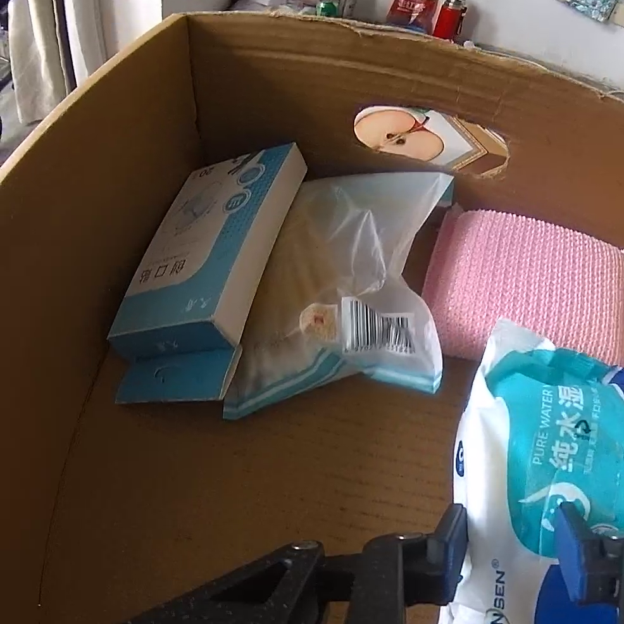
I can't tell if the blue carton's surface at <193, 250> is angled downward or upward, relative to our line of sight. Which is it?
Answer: up
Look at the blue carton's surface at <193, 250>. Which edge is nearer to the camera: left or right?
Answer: right
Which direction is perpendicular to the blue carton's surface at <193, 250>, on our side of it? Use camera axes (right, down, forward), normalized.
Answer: x=-0.35, y=-0.56, z=-0.75
